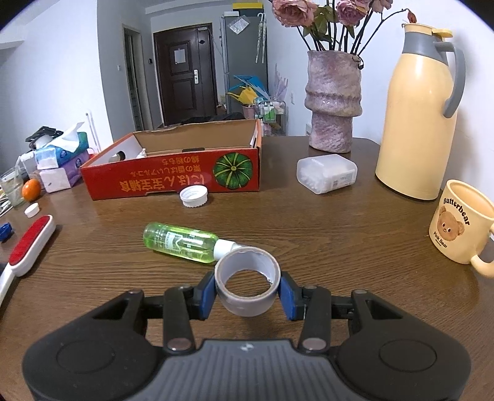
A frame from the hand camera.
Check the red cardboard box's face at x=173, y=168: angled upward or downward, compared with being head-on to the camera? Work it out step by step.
Normal (right, down, forward): x=-0.04, y=0.55, z=-0.83
Result: Down.

